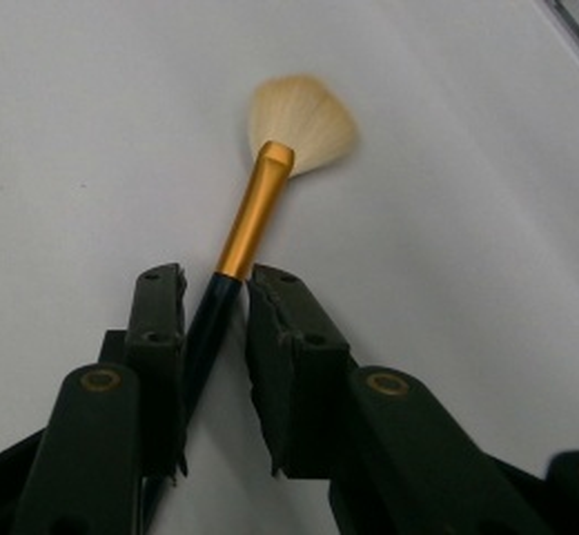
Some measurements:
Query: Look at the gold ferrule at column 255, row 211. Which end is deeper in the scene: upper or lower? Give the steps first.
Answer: Ends: upper column 281, row 144; lower column 230, row 276
Axis, lower to upper (right, down, forward): [0.34, -0.92, 0.19]
Result: The upper end
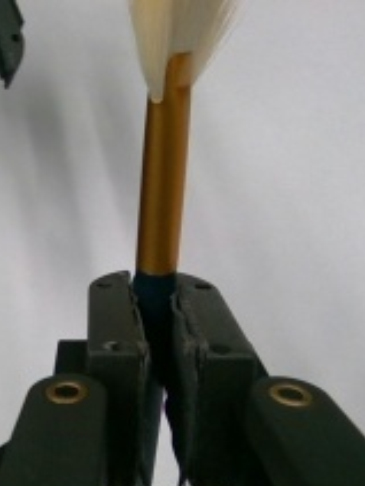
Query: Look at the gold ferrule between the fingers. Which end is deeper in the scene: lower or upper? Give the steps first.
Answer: Ends: upper column 177, row 53; lower column 156, row 274
Axis, lower to upper (right, down, forward): [0.10, -0.94, -0.31]
Result: The lower end
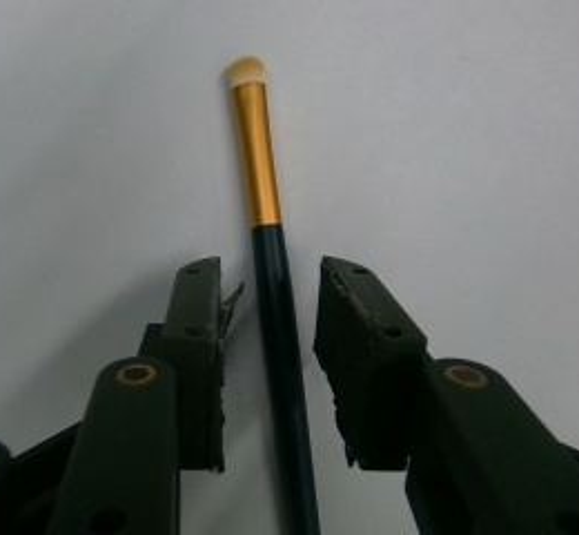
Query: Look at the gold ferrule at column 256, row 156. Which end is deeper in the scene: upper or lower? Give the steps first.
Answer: Ends: upper column 247, row 83; lower column 265, row 225
Axis, lower to upper (right, down, forward): [-0.13, -0.99, 0.07]
Result: The upper end
